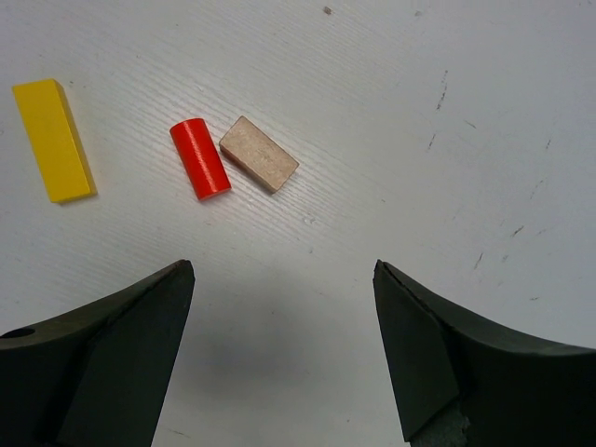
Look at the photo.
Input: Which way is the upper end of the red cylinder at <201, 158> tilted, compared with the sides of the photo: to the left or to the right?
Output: to the left
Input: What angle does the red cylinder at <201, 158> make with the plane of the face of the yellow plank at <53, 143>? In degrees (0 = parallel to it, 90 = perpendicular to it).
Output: 1 deg
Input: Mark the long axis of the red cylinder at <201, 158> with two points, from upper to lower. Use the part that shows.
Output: <186, 120> and <214, 195>
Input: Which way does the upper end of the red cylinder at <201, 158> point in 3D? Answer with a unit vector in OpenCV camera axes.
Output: (-0.33, -0.94, -0.08)
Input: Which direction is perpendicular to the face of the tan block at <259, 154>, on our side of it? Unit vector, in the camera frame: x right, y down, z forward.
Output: (0.17, 0.01, -0.99)
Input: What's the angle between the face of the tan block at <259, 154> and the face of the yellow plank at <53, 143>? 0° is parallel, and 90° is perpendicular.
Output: 1 deg
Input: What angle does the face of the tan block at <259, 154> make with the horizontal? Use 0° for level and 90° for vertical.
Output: 1 deg
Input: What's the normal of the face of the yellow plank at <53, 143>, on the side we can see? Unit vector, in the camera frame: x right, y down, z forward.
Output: (0.16, 0.00, -0.99)
